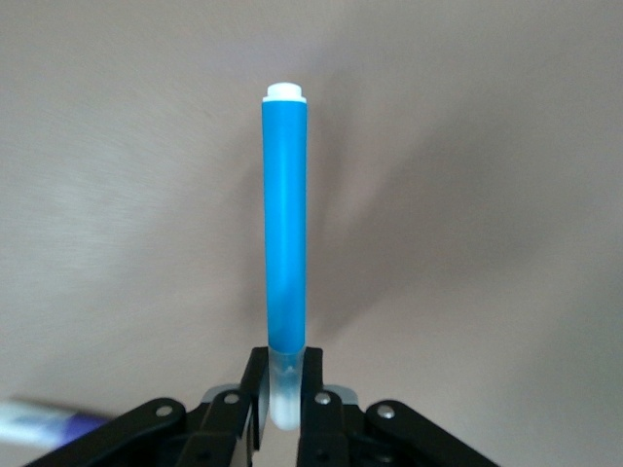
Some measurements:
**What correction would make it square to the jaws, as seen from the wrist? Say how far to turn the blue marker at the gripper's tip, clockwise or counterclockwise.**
turn it counterclockwise by 2°

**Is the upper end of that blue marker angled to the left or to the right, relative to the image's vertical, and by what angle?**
0°

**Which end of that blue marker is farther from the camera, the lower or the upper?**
the lower end

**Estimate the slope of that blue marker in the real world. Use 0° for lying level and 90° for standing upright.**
6°

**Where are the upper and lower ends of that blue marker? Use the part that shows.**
(285,83) and (286,429)

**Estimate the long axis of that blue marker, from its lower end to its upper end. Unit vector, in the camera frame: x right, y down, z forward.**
x=0.02, y=-0.96, z=-0.30

